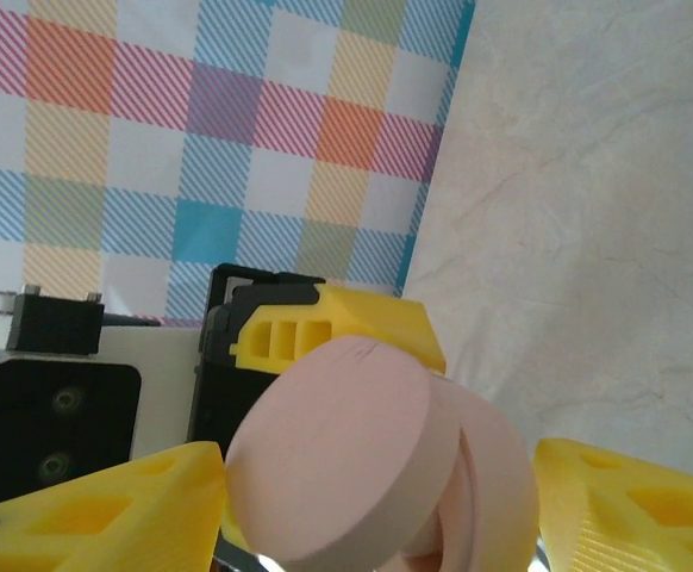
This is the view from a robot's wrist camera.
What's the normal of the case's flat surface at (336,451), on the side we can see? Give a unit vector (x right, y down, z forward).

(-0.57, -0.64, -0.52)

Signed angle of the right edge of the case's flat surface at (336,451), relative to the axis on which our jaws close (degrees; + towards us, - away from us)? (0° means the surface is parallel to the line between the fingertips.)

32

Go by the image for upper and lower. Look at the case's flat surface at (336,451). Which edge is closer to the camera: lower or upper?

lower

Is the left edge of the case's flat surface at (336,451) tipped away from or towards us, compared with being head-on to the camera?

away

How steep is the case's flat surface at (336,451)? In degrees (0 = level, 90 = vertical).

39°

